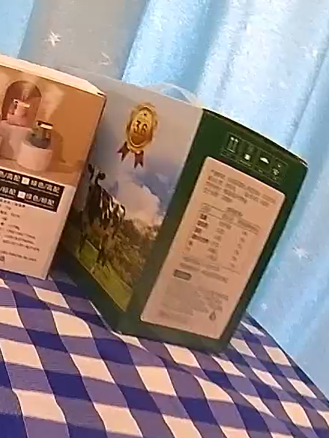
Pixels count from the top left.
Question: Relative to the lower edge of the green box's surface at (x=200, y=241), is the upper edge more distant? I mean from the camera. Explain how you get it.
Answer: Normal (right, down, forward): (0.46, 0.35, -0.81)
Result: No

